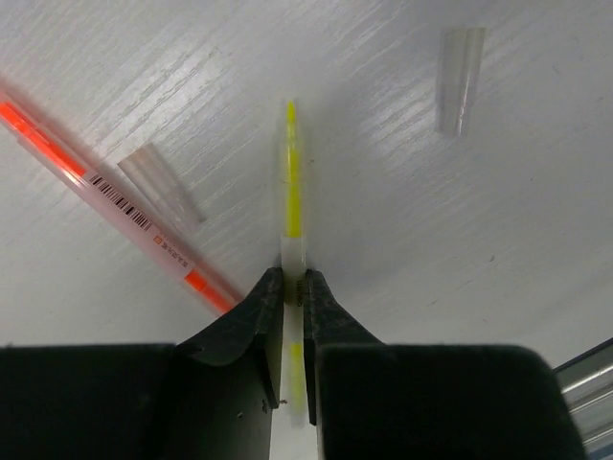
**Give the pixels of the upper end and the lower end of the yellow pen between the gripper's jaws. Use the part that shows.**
(289,101) and (297,420)

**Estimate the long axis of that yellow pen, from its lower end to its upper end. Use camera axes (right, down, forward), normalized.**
(-0.01, -0.94, -0.33)

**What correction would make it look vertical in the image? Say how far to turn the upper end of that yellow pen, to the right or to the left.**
turn it to the right by 2°

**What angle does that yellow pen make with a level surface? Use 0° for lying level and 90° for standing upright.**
4°

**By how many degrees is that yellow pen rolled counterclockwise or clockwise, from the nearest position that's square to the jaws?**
0°

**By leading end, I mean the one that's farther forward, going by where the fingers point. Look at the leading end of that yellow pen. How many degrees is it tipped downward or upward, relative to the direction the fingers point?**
upward by 59°

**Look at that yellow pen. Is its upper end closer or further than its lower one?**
closer

